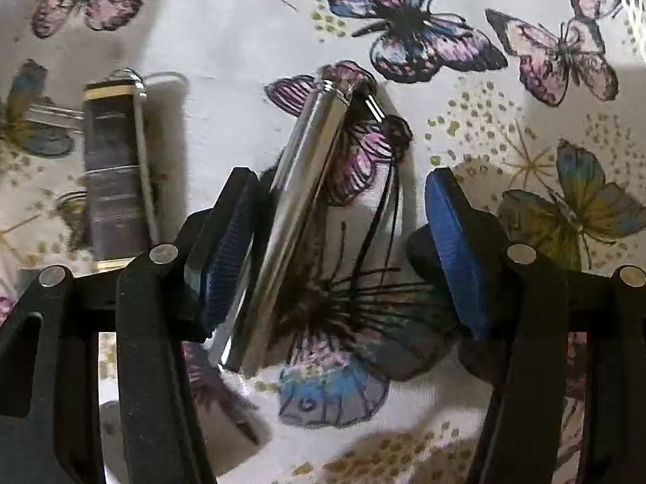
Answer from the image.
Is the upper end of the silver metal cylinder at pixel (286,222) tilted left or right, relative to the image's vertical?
right
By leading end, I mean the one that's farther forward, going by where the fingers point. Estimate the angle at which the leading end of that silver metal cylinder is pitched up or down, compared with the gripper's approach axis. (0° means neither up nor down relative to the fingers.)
up by 44°
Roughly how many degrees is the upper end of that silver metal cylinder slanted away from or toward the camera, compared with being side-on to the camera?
away by 10°
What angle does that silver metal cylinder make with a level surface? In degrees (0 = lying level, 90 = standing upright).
1°
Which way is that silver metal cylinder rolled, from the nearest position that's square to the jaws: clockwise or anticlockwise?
clockwise
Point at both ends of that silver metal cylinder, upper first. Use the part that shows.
(340,70) and (234,371)
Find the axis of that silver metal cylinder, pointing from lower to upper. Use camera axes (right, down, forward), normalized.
[0.30, -0.95, 0.12]
